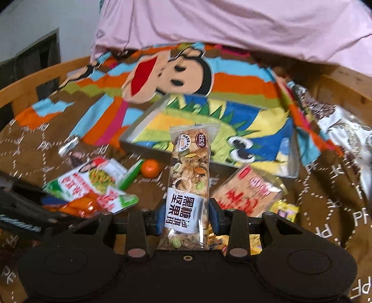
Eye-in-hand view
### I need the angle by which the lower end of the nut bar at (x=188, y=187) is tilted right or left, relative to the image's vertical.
Left by 1°

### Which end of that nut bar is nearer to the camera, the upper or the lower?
The lower end

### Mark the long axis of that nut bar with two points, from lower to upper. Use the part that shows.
(x=187, y=251) and (x=189, y=123)

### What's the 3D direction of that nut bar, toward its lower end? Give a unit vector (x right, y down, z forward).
(-0.02, 0.79, -0.61)

